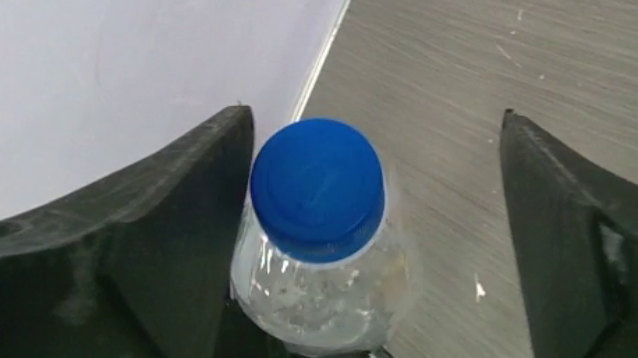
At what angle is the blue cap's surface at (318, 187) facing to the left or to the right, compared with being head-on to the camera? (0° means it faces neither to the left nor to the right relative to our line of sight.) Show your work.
Normal (right, down, forward): (-0.12, -0.30, -0.94)
Result: 8° to the left
